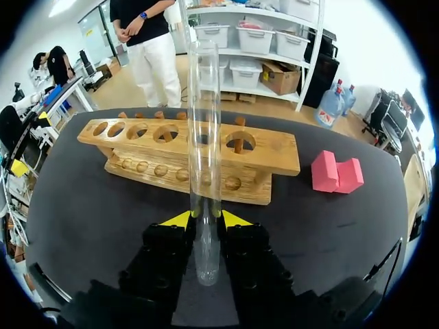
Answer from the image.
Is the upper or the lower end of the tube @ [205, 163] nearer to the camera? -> upper
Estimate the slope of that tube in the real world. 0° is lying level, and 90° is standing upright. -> 35°
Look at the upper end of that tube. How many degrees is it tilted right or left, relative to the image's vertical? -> left by 1°
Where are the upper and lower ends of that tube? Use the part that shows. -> [203, 40] and [209, 285]
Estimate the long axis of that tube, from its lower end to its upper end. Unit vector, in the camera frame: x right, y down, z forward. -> (-0.02, -0.99, -0.10)
